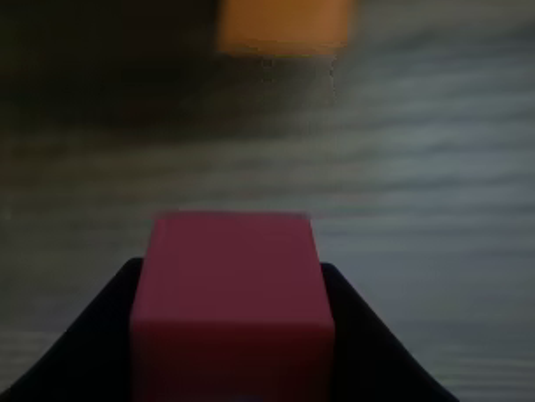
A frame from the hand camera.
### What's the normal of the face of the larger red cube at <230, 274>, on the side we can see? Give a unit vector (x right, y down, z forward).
[0.11, -0.83, -0.54]

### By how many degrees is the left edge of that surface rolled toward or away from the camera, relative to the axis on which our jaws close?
5° toward the camera

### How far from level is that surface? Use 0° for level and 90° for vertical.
84°

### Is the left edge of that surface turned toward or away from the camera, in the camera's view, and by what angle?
7° toward the camera

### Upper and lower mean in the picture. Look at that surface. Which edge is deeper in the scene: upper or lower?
The upper edge

